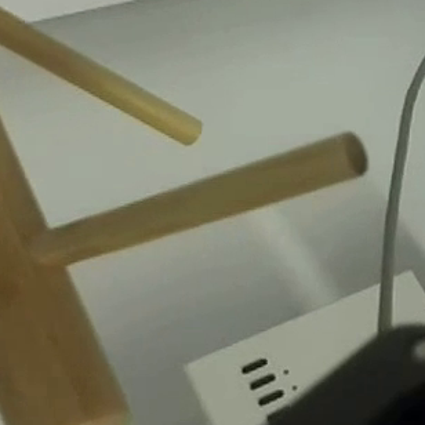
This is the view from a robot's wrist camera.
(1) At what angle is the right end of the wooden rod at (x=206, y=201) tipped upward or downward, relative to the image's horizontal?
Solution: upward by 18 deg
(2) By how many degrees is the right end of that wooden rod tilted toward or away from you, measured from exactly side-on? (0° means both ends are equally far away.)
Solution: toward me by 48 deg
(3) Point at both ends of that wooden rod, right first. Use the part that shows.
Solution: (x=365, y=151) and (x=33, y=256)
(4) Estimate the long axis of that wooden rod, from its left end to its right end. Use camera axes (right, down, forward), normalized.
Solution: x=0.66, y=-0.21, z=-0.72
